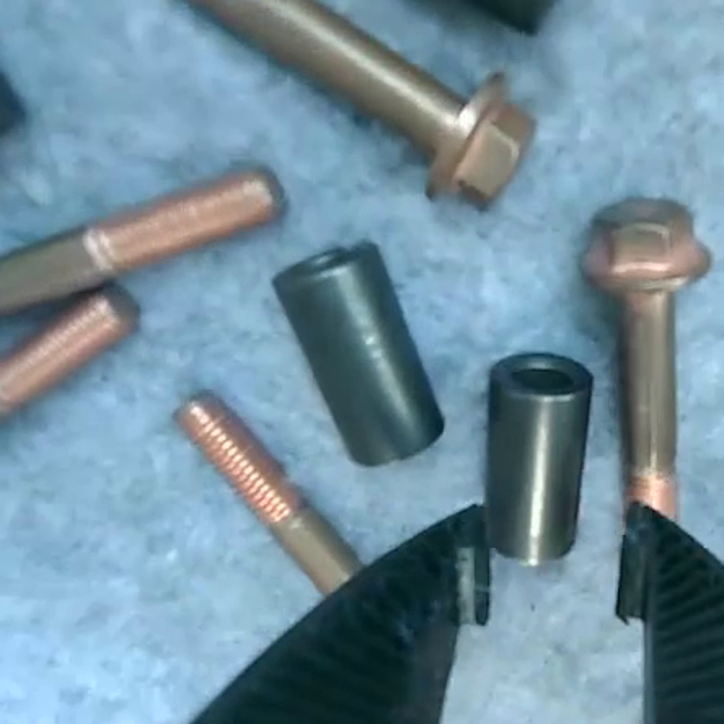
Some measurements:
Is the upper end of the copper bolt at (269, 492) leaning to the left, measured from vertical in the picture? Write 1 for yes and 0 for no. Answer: 1
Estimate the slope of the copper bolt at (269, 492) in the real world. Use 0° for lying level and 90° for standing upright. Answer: 3 degrees
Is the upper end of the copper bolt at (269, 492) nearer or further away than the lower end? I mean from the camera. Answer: nearer
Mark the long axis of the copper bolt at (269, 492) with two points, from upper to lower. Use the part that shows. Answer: (191, 398) and (343, 583)
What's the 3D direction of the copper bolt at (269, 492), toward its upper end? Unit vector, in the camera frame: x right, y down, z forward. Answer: (-0.57, -0.81, -0.15)
